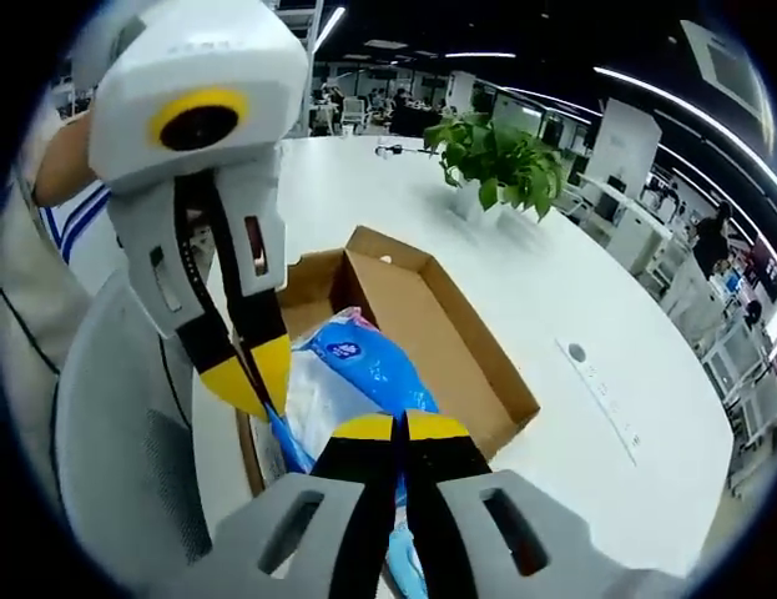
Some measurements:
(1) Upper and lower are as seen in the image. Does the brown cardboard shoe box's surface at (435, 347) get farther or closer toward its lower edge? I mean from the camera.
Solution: Closer
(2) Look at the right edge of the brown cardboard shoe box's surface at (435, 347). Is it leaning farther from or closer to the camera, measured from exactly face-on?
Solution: Farther
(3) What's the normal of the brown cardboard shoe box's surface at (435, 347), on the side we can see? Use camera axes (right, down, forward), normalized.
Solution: [0.55, -0.69, -0.46]
